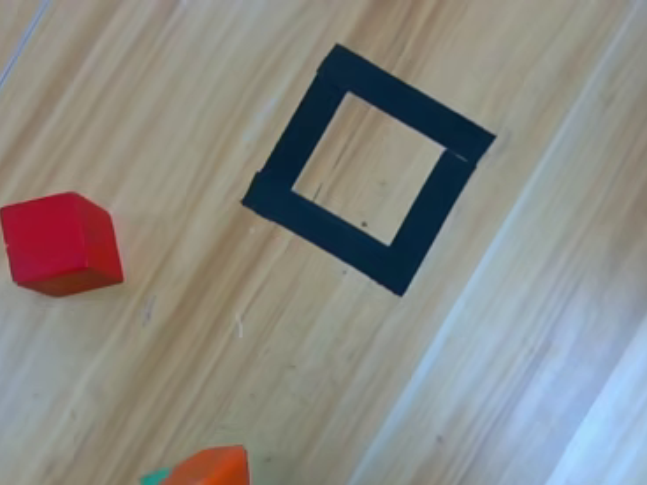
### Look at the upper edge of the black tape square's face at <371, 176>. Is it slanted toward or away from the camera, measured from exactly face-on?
away from the camera

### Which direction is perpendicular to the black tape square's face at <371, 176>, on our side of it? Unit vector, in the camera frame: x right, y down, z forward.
[-0.16, -0.25, -0.96]

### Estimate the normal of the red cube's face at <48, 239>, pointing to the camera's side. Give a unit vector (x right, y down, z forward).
[-0.16, -0.23, -0.96]

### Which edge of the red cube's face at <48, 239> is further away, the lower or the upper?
the upper edge

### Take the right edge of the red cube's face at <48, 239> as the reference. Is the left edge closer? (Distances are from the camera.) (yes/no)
no

